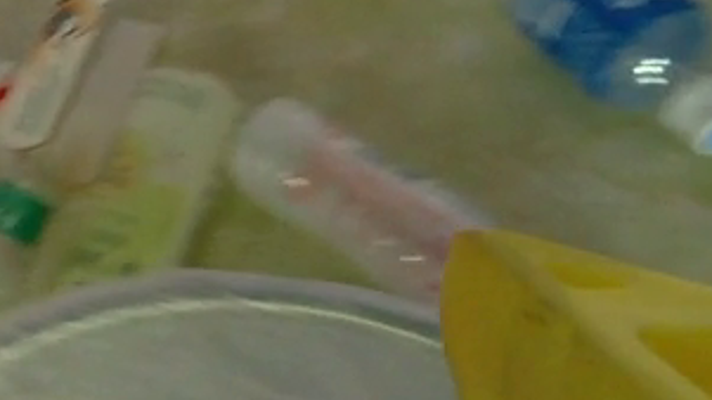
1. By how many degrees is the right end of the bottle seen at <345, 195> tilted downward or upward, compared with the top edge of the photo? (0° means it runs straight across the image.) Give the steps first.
Ends: right <452, 277>; left <248, 120>
Result: down by 37 degrees
